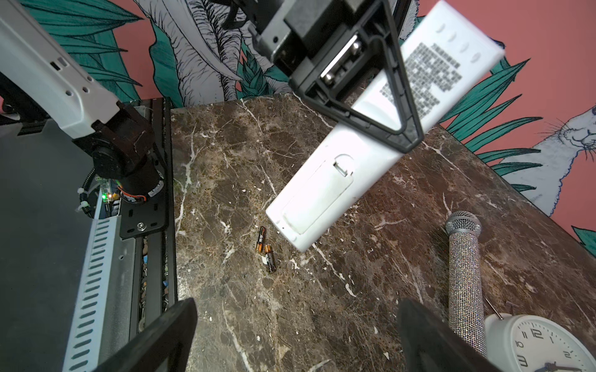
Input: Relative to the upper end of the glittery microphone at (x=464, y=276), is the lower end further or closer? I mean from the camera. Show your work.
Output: Ends: lower (x=466, y=350); upper (x=463, y=211)
Axis, upper to lower (right, down, forward): x=-0.41, y=0.72, z=-0.56
Result: closer
